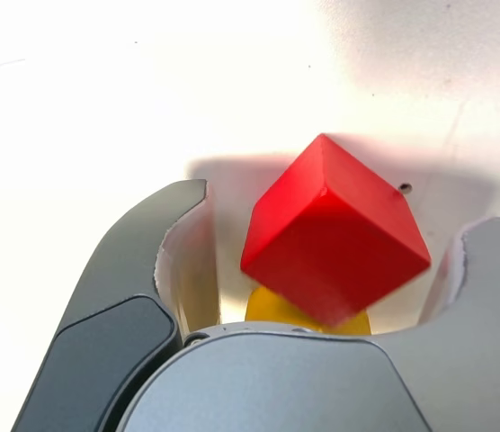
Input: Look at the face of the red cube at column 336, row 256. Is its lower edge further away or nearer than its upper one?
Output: further away
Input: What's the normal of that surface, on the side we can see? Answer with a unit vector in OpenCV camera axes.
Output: (-0.12, 0.55, -0.82)
